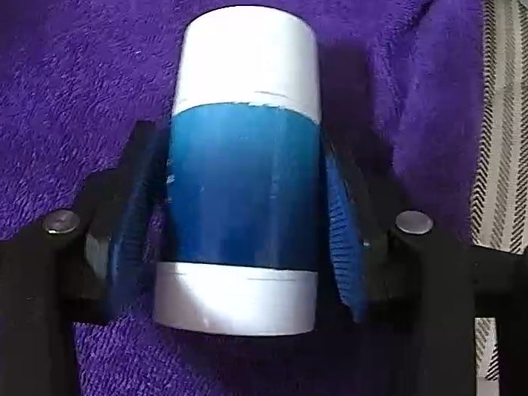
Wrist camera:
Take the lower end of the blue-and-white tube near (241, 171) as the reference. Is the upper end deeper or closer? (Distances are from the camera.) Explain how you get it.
Ends: upper (246, 6); lower (235, 335)
Axis, lower to upper (right, down, forward): x=0.01, y=-0.98, z=0.20
Result: Deeper.
